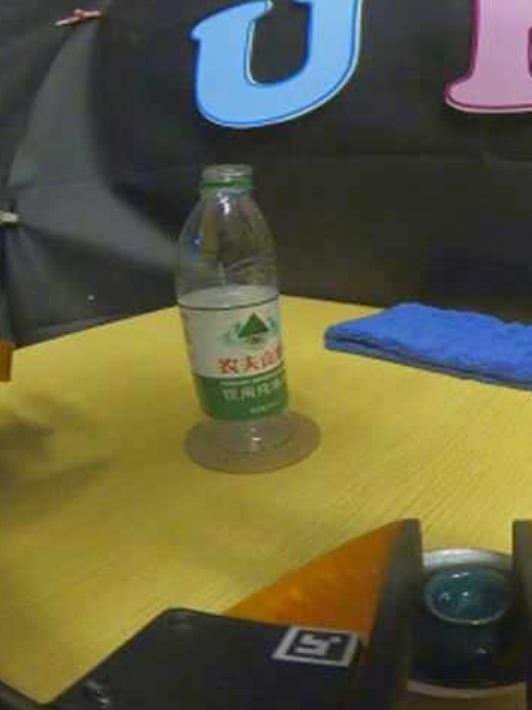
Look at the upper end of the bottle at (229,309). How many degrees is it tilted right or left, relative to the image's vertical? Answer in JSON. {"direction": "left", "degrees": 6}
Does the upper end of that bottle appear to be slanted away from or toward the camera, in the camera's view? toward
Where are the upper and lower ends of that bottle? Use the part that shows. (223,165) and (253,452)
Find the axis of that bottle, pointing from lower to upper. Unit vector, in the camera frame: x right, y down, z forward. [-0.11, -0.95, -0.28]
